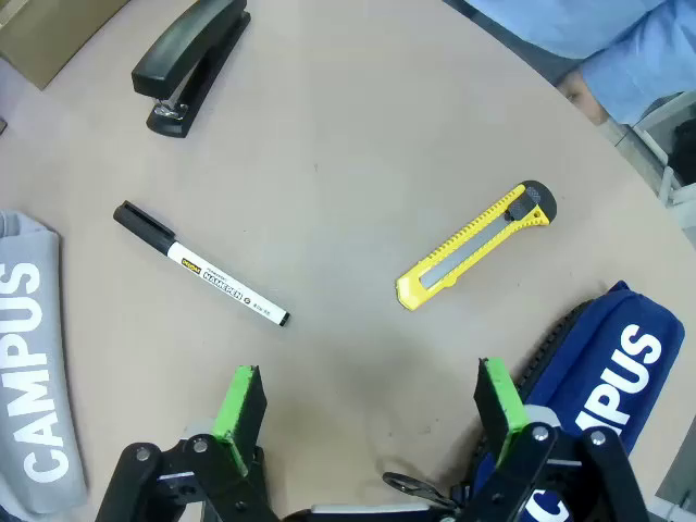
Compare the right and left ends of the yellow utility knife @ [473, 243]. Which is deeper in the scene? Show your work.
Ends: left [398, 299]; right [546, 186]
Axis, right to left (right, down, forward): x=-0.81, y=0.56, z=-0.14
Result: Right

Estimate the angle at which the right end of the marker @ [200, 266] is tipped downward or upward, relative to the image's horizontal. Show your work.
Ends: right [286, 322]; left [117, 207]
Result: Down by 34 degrees

